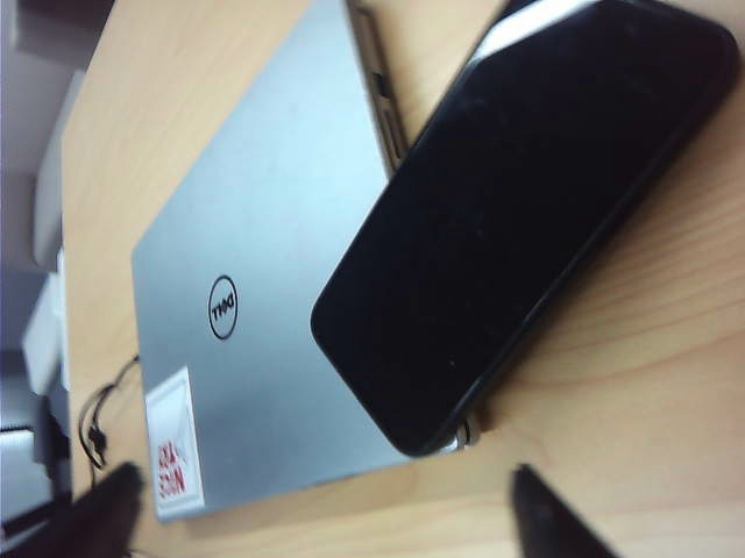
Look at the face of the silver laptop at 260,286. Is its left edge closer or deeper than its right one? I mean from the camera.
deeper
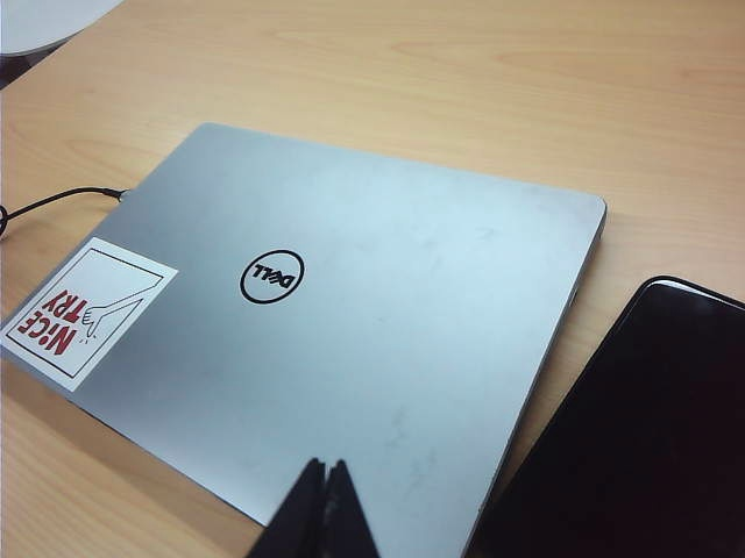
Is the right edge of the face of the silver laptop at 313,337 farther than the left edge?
nope
